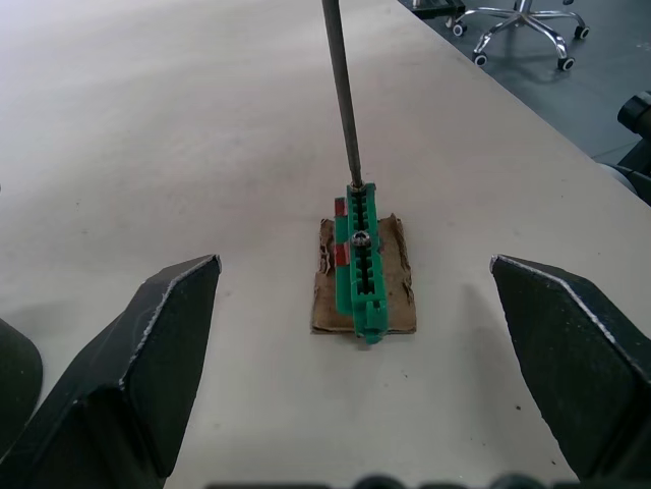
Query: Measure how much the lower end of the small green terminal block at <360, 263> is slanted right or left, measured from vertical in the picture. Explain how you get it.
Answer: Ends: lower <370, 344>; upper <349, 184>
Result: Right by 7 deg.
